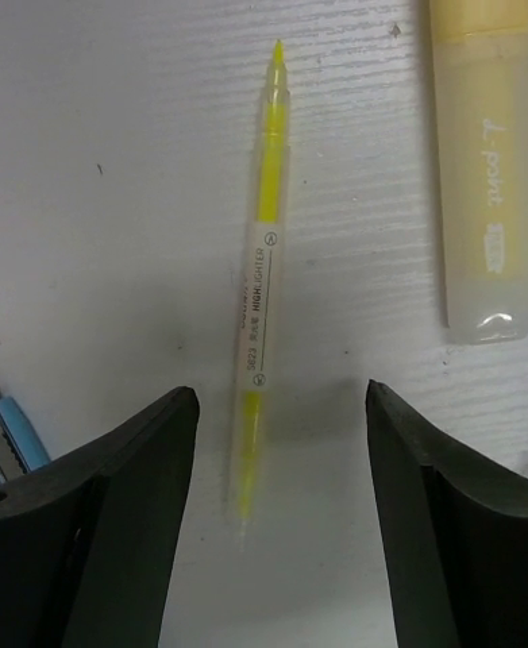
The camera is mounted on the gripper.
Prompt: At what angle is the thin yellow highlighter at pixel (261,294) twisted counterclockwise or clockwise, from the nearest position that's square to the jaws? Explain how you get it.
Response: Ends: upper (283,42); lower (240,535)
Axis, lower to upper (right, down, forward): [0.09, -0.96, -0.25]
Fingers: [0.04, -0.76, 0.65]
Result: clockwise by 8°

